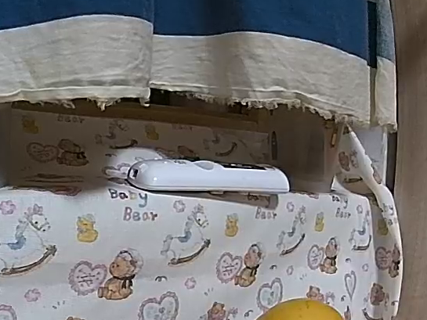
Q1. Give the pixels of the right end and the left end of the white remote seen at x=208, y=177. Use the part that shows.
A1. x=289, y=181 and x=126, y=175

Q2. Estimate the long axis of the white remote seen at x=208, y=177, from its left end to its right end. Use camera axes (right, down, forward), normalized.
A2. x=0.87, y=0.03, z=0.50

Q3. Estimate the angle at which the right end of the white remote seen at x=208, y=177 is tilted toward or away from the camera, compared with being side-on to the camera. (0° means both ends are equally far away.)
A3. 30 degrees away from the camera

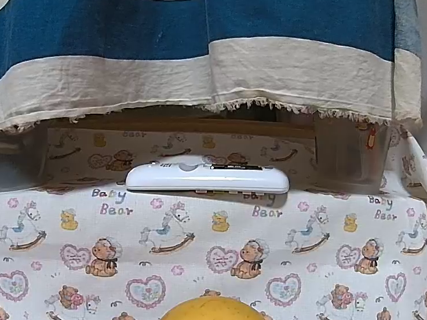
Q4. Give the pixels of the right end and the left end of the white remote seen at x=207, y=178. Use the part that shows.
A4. x=289, y=181 and x=126, y=177

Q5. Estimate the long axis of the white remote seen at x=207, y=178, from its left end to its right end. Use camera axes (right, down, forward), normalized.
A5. x=1.00, y=0.02, z=-0.04

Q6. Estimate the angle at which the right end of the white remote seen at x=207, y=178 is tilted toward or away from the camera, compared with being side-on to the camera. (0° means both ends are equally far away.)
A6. 4 degrees toward the camera

